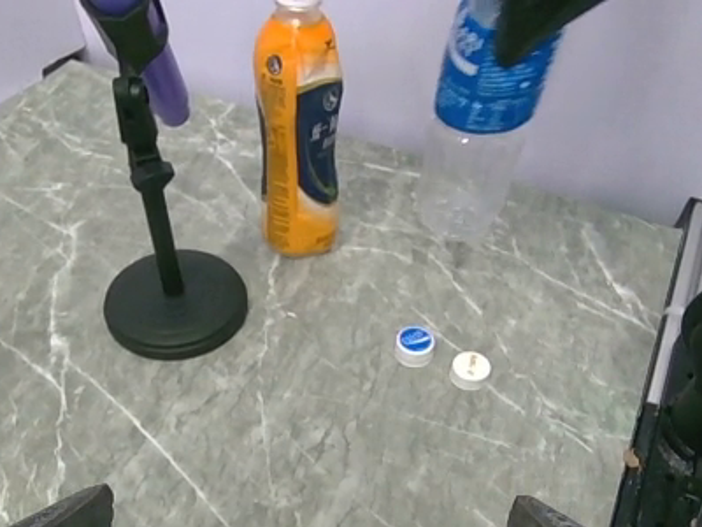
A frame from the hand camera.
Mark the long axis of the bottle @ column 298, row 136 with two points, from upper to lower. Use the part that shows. column 293, row 0 and column 303, row 255
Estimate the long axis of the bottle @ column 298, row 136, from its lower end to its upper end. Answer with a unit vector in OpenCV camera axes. x=0.02, y=-0.78, z=-0.62
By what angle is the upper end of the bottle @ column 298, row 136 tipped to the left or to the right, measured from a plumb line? To the left by 1°
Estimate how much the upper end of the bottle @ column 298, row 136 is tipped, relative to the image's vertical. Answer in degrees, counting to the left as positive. 2
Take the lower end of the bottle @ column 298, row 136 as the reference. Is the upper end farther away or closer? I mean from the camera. Closer
